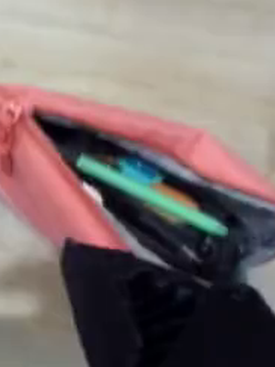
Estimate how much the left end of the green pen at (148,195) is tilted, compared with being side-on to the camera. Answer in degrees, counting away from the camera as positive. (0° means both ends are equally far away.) -15
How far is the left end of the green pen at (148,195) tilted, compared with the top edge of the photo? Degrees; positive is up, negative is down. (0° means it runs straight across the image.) 26
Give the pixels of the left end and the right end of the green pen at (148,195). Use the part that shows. (77,160) and (226,234)
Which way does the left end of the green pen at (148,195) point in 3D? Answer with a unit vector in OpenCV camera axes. [-0.86, -0.46, -0.22]
